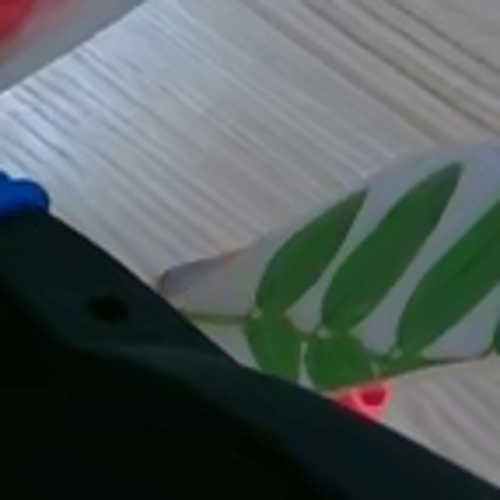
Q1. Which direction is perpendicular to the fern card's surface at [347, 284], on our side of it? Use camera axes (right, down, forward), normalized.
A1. x=-0.72, y=-0.45, z=-0.53

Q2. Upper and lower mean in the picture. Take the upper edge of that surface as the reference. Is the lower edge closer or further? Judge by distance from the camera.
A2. Closer

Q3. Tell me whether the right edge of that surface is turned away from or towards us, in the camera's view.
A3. Towards us

